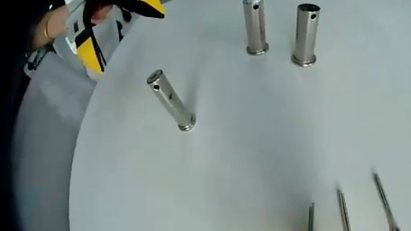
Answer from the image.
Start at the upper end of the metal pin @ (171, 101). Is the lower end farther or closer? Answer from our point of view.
Farther
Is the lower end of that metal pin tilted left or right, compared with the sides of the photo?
Right
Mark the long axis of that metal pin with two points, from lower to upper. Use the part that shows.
(191, 128) and (152, 73)
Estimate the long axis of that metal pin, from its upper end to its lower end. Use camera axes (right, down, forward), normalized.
[0.33, 0.54, 0.77]
